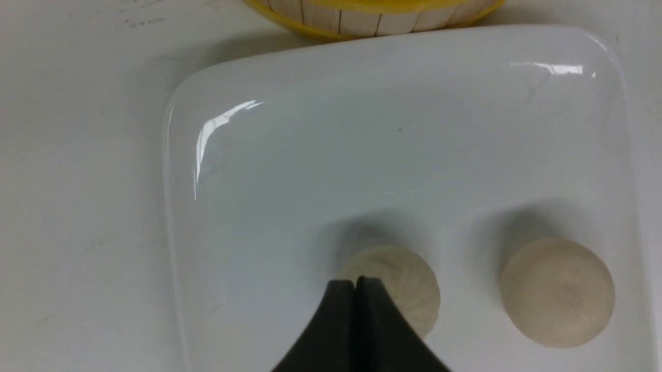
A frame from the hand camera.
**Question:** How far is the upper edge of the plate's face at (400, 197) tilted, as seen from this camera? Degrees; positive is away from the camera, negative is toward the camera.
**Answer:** -2

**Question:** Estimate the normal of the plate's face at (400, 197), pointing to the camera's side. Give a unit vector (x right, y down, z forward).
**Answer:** (0.02, 0.01, -1.00)

